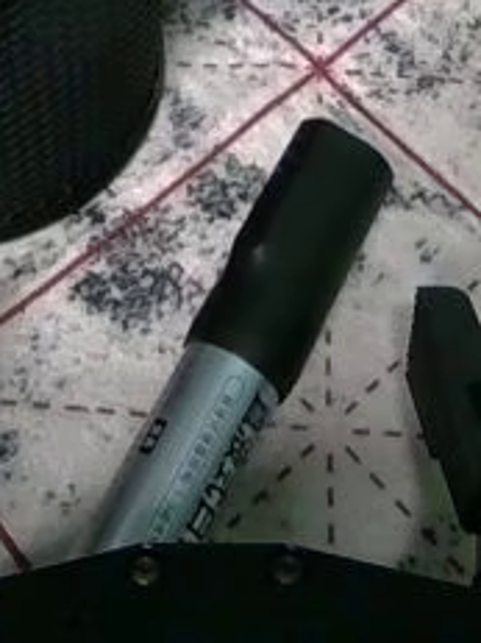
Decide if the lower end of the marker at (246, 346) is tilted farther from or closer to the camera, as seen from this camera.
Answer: closer
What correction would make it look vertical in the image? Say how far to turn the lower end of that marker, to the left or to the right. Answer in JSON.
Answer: {"turn": "right", "degrees": 27}
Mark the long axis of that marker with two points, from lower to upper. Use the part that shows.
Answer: (127, 577) and (354, 136)
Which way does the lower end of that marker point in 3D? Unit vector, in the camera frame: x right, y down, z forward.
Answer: x=-0.46, y=0.83, z=-0.31
